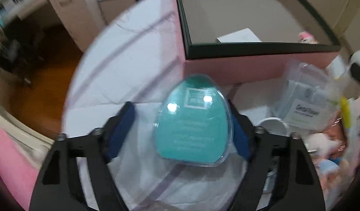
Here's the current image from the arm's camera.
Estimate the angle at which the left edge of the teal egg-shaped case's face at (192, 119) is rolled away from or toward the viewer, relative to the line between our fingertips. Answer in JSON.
{"direction": "away", "degrees": 5}
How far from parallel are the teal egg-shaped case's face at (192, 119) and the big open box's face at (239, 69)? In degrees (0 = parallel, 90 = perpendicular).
88°.
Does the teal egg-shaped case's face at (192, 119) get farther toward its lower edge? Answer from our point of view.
No.
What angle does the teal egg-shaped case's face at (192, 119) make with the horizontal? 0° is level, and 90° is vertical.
5°.
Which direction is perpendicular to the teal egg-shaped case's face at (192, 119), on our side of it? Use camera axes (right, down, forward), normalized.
[-0.06, -0.36, -0.93]
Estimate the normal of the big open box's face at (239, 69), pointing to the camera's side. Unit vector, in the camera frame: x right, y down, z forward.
[0.07, 0.94, -0.33]
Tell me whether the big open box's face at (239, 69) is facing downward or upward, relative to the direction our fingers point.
Down.
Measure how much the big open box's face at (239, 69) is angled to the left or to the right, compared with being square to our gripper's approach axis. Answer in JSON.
{"direction": "right", "degrees": 4}
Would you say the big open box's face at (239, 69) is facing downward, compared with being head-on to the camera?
Yes.
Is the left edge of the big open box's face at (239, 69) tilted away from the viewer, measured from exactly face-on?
No.
